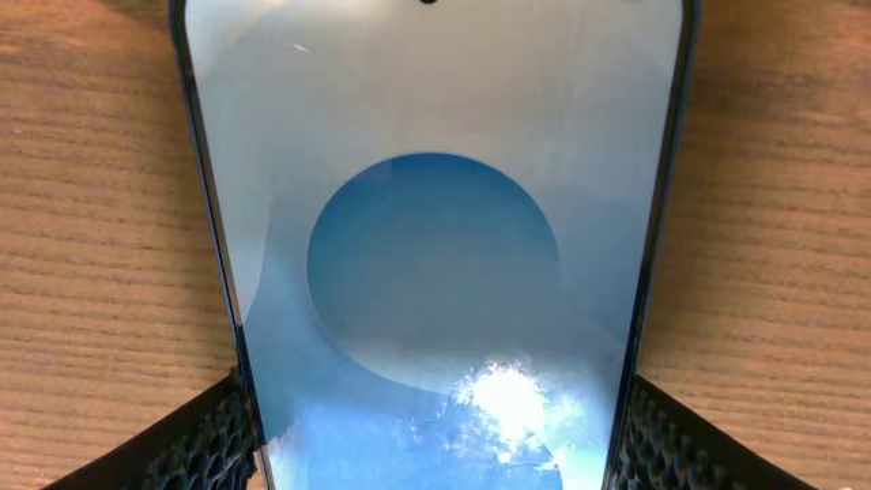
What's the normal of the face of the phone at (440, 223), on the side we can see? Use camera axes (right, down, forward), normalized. x=-0.03, y=0.36, z=-0.93
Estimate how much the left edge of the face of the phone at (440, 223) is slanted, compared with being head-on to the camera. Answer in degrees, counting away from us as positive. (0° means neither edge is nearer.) 1
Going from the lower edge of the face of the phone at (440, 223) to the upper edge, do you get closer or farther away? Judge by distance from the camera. closer
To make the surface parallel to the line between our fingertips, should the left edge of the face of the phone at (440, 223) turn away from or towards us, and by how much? turn it 1 deg towards us
